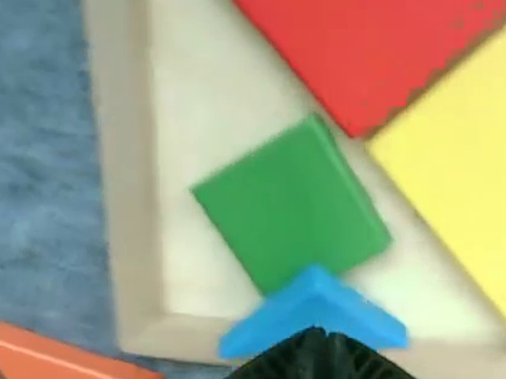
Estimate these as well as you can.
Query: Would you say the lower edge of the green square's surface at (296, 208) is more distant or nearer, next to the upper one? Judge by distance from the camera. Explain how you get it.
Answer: Normal (right, down, forward): [-0.25, 0.24, -0.94]
Result: More distant.
